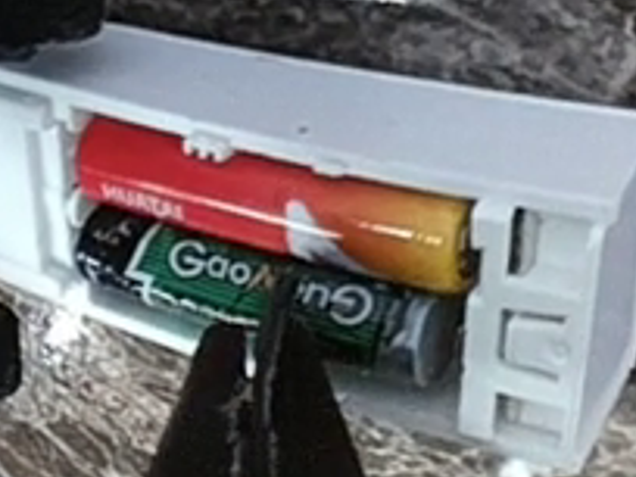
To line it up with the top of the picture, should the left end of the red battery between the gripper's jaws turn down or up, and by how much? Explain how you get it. Ends: left column 76, row 158; right column 479, row 253
Result: turn it 13° down
